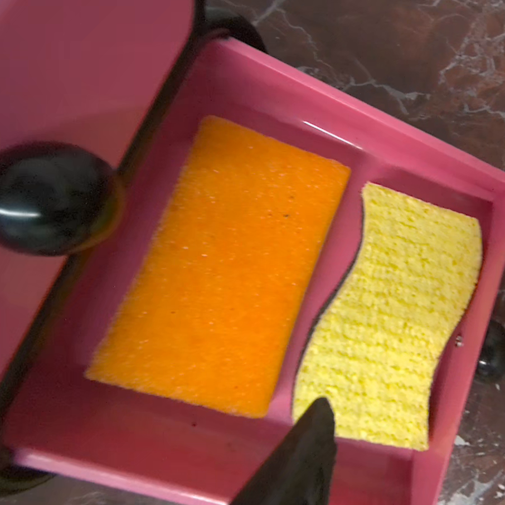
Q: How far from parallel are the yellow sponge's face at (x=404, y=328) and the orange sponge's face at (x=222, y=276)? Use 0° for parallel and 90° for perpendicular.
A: 3°.
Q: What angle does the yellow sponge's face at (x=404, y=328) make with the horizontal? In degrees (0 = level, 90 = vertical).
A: 17°.
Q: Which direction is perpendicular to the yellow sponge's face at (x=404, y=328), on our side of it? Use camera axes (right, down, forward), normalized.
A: (-0.21, -0.06, -0.98)
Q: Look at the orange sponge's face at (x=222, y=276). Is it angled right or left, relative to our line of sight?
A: Left.
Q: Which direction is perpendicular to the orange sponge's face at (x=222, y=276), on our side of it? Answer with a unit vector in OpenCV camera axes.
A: (-0.17, -0.02, -0.98)
